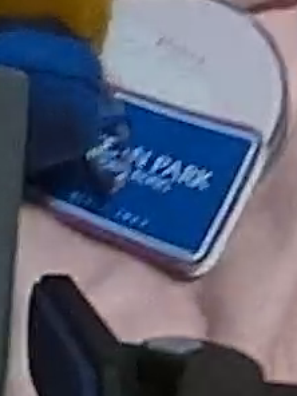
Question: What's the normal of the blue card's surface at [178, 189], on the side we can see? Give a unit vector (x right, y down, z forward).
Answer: (0.04, -0.46, -0.89)

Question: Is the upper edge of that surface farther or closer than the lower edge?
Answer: farther

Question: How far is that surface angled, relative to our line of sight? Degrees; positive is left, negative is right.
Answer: -4

